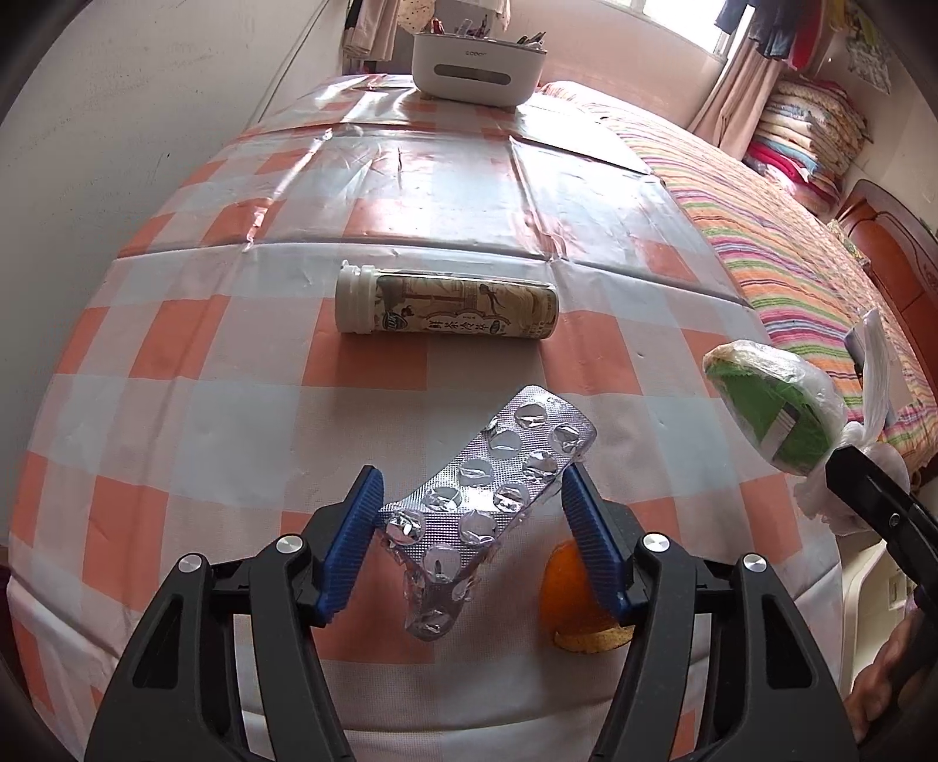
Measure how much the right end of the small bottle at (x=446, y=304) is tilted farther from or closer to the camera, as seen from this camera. 8° farther from the camera
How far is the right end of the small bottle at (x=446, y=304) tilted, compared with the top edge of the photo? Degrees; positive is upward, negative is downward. -4
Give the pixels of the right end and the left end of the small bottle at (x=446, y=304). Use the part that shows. (x=558, y=314) and (x=335, y=299)
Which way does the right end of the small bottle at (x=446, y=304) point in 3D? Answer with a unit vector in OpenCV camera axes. x=0.98, y=0.04, z=0.20
